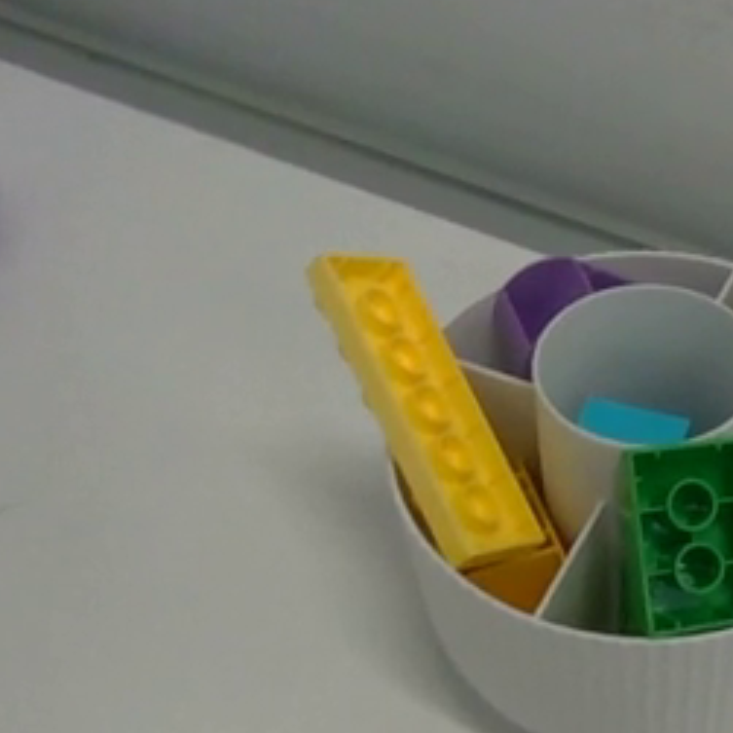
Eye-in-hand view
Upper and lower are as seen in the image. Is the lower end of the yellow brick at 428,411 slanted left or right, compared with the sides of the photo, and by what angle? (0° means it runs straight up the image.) 26° right
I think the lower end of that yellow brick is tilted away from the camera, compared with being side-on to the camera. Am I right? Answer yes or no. no
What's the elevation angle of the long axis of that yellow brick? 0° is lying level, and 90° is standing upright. 20°
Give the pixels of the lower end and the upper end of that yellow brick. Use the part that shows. 503,565 and 347,245
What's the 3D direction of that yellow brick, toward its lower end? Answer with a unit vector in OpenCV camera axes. x=0.38, y=0.82, z=-0.43
